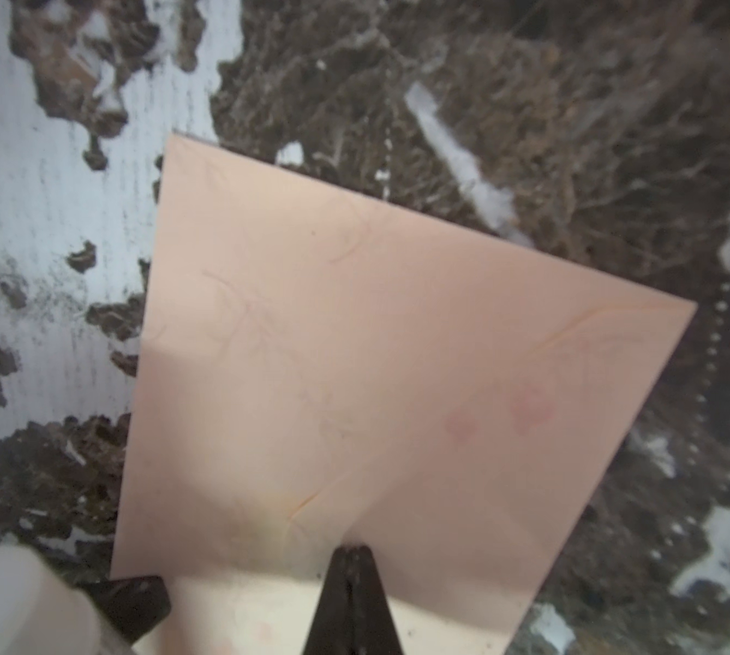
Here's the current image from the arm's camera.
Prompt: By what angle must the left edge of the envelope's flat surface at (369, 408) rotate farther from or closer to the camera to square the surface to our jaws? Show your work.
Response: Normal (right, down, forward): (-0.14, 0.23, -0.96)
Line between the fingertips: (1.00, 0.00, 0.05)
Result: Turn it closer to the camera by 11°.

